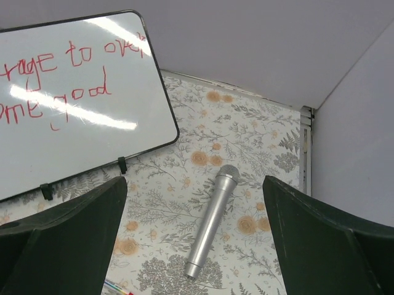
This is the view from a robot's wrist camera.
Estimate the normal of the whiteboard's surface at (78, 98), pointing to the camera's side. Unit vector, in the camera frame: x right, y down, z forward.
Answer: x=0.32, y=0.02, z=-0.95
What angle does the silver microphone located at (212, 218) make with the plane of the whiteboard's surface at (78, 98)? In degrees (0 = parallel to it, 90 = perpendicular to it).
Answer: 19°.
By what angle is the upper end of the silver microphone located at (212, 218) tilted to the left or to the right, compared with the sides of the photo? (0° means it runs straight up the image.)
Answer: Right by 20°.
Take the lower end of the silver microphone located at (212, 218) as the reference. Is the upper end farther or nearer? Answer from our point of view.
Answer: Farther.
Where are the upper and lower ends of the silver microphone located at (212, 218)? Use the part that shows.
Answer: (232, 165) and (190, 277)
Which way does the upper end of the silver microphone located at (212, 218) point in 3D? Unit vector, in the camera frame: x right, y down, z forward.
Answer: x=0.37, y=-0.81, z=0.45
